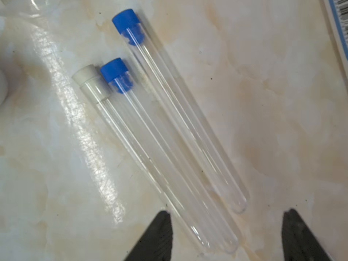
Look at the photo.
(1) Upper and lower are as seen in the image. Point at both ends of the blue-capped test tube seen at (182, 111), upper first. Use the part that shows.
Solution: (119, 12) and (245, 209)
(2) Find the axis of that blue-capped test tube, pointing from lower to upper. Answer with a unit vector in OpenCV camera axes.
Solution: (-0.57, -0.80, -0.19)
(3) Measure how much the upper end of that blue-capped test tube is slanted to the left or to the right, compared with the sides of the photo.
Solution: left by 33 degrees
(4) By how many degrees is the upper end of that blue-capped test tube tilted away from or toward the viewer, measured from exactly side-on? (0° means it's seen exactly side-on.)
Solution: toward by 11 degrees
